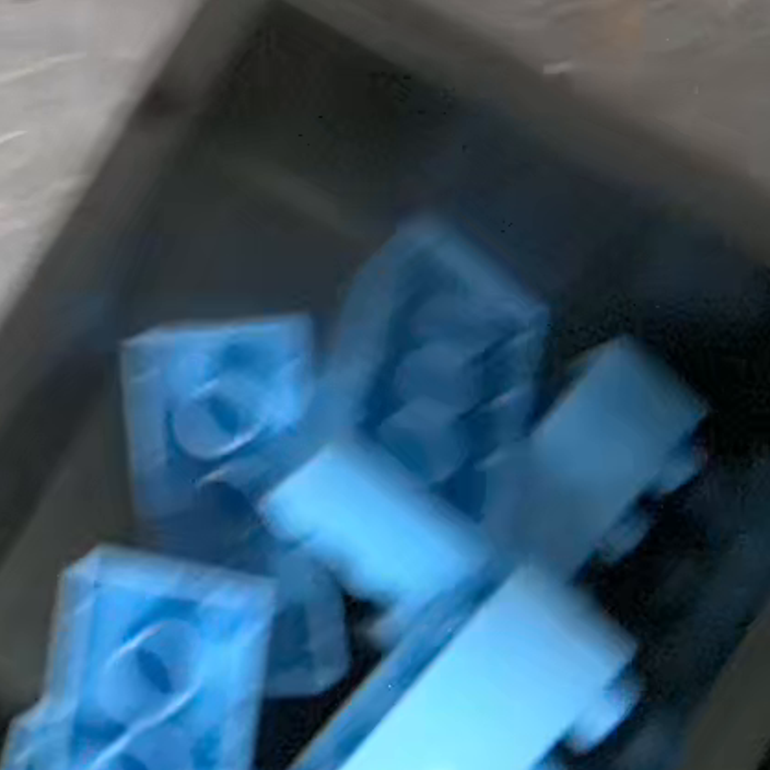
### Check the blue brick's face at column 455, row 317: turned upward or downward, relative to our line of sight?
upward

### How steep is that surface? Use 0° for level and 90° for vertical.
22 degrees

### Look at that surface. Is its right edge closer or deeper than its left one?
deeper

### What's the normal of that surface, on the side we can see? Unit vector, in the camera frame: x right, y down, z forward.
(0.43, -0.38, -0.82)

